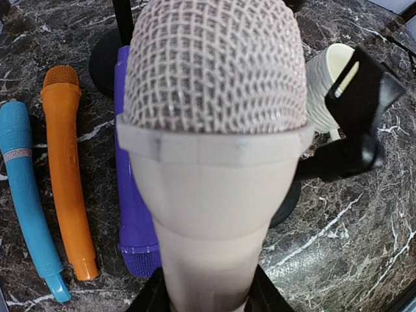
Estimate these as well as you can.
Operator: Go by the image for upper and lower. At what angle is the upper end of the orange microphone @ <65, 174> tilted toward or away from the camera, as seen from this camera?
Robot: away from the camera by 7°
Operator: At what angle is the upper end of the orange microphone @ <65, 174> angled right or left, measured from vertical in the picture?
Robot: left by 7°
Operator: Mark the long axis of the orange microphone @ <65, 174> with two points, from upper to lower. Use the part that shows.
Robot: <61, 65> and <88, 279>
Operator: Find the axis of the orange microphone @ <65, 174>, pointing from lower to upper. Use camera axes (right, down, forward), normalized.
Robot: [-0.18, -0.98, 0.07]
